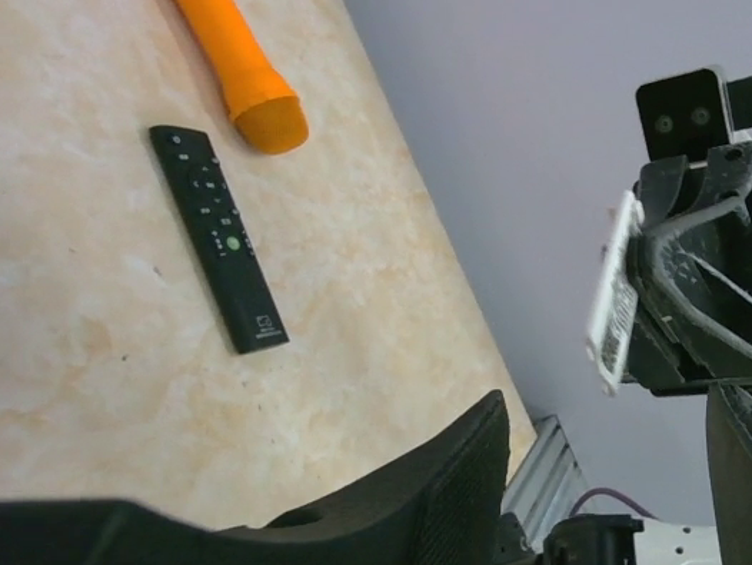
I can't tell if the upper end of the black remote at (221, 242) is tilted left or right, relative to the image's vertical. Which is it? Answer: Left.
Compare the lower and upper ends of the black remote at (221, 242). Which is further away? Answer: The upper end.
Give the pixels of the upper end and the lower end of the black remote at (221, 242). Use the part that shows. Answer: (175, 123) and (264, 350)
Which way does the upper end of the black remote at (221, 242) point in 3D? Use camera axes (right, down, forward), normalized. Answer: (-0.33, -0.94, 0.12)
